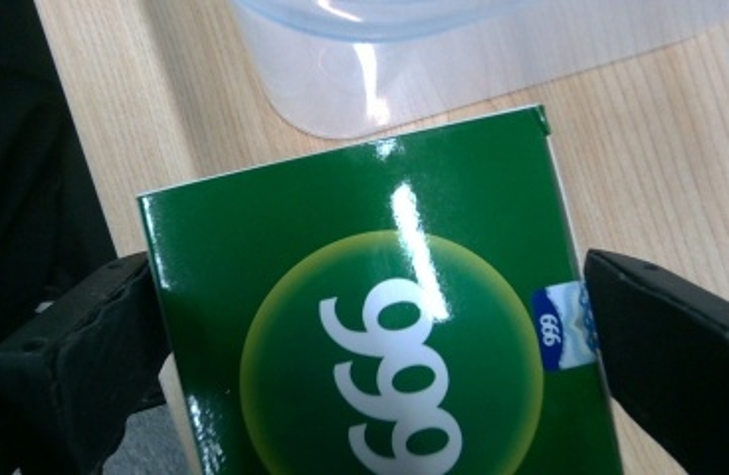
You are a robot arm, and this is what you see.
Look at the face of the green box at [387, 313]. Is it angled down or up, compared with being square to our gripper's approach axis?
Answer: up
